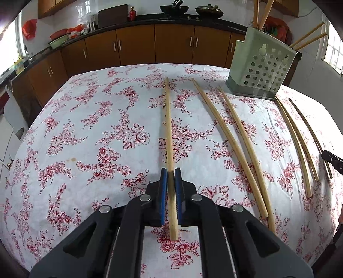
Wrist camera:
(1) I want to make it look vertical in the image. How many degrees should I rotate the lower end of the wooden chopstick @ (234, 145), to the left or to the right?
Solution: turn it left by 28 degrees
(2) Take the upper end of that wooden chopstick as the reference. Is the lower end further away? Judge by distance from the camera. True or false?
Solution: false
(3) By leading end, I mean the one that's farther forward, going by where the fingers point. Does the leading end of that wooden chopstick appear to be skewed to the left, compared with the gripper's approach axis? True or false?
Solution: true
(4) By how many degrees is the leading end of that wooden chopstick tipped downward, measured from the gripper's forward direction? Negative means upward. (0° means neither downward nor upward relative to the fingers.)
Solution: -37
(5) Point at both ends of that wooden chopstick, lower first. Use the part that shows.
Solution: (265, 218) and (191, 78)
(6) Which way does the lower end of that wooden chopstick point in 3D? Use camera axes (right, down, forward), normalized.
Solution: x=0.21, y=0.78, z=-0.59
